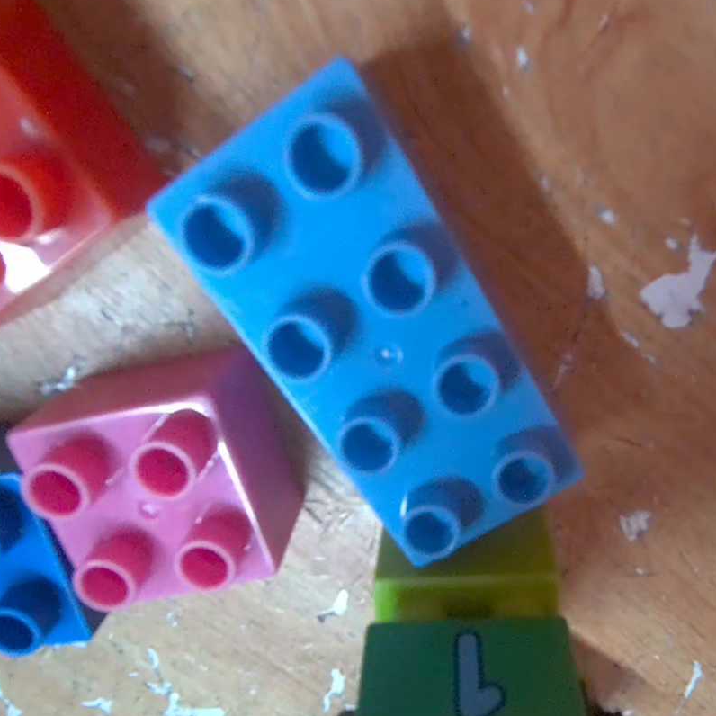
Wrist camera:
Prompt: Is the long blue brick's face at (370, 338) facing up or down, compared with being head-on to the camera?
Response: Down

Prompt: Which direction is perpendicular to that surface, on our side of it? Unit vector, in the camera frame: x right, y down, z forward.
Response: (-0.14, 0.31, -0.94)

